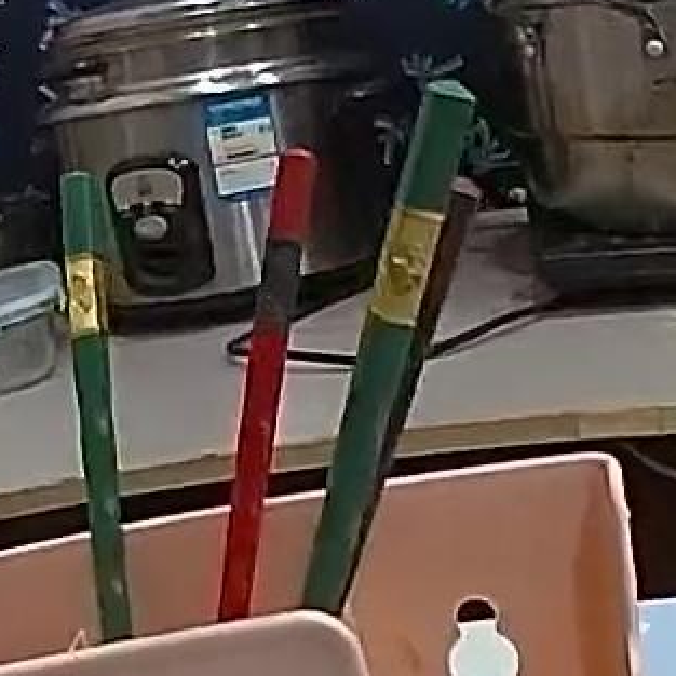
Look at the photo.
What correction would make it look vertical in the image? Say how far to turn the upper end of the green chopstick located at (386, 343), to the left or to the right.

turn it 13° left

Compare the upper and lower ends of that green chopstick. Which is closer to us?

upper

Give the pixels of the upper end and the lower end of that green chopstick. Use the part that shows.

(451, 81) and (325, 610)

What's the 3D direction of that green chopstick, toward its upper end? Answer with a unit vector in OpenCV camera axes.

x=0.19, y=-0.92, z=-0.36

